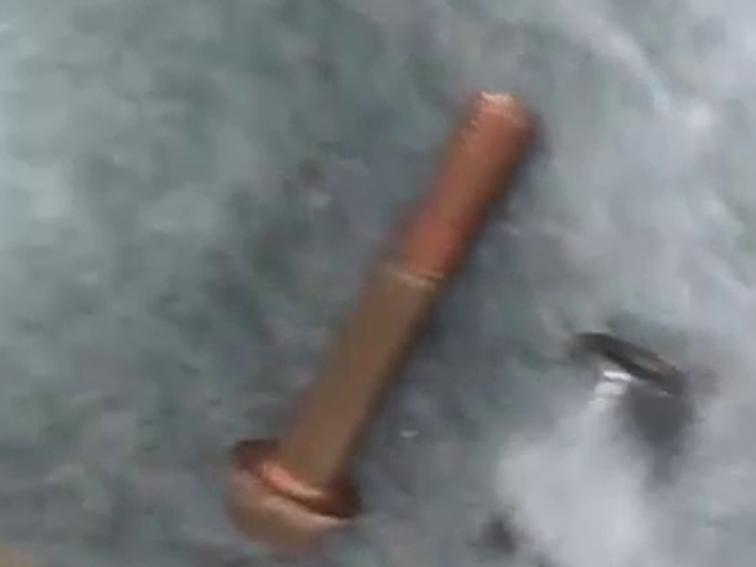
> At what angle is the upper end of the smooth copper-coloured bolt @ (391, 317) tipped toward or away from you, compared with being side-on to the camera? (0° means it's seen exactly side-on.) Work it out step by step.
Ends: upper (512, 96); lower (266, 544)
Axis, lower to upper (right, down, forward): (0.46, -0.86, -0.22)
Result: Toward by 15 degrees.
